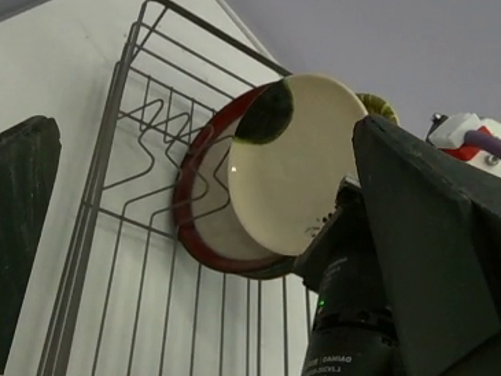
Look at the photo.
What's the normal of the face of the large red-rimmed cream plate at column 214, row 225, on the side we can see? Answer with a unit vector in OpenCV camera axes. x=-0.32, y=-0.52, z=-0.79
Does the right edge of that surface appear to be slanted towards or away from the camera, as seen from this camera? towards the camera
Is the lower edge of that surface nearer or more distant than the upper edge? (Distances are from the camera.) nearer
